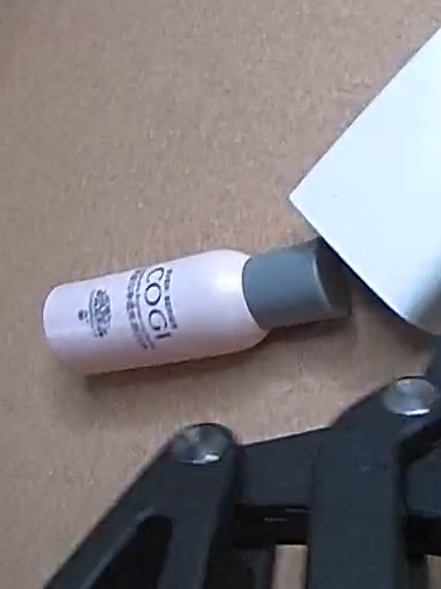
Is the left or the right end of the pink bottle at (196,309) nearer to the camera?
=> the right end
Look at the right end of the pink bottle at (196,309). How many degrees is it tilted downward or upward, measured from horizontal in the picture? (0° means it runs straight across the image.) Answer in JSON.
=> {"direction": "up", "degrees": 12}
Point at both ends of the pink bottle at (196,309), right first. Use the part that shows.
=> (349,274) and (45,337)
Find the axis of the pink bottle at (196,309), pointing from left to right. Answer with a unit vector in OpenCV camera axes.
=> (0.87, -0.21, -0.46)
